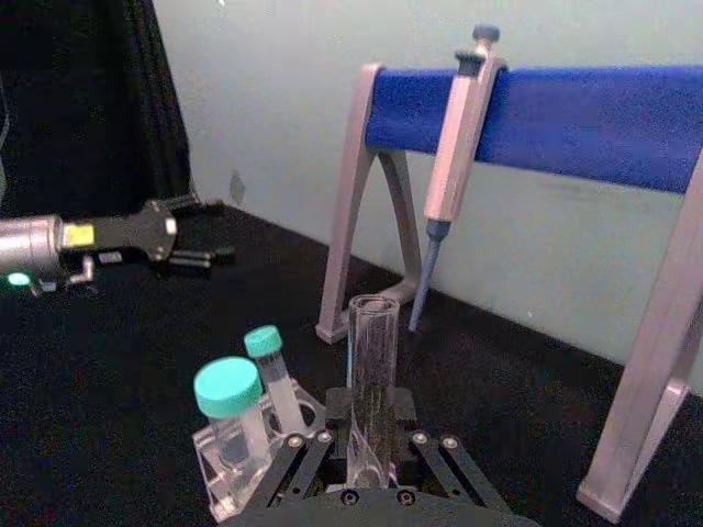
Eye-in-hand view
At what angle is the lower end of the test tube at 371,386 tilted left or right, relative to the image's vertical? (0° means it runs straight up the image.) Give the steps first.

Ends: lower 370,488; upper 372,295
Result: 1 deg left

